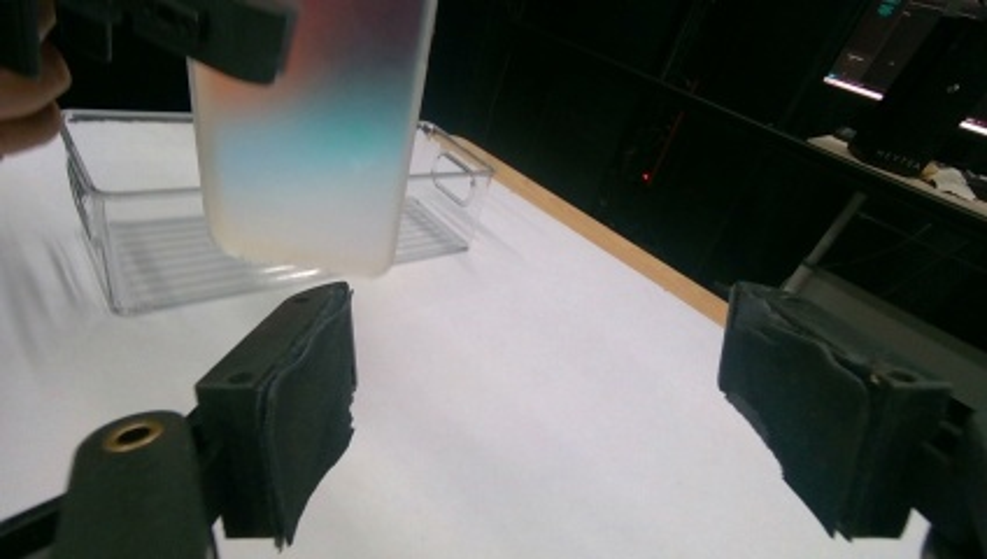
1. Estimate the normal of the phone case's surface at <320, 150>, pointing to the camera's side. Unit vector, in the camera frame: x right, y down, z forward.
x=0.03, y=0.59, z=-0.81
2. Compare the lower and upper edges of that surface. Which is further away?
Lower
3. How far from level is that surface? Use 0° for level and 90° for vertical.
88°
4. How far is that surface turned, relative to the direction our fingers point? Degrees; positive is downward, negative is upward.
18
